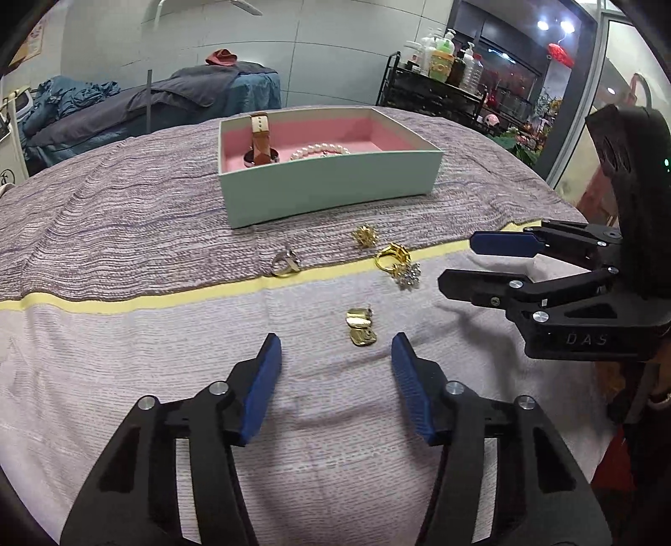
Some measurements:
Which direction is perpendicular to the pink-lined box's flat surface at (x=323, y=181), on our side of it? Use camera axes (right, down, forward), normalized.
(0.37, 0.73, -0.57)

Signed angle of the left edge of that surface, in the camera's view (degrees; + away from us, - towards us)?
-23

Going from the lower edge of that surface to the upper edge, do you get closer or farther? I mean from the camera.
closer

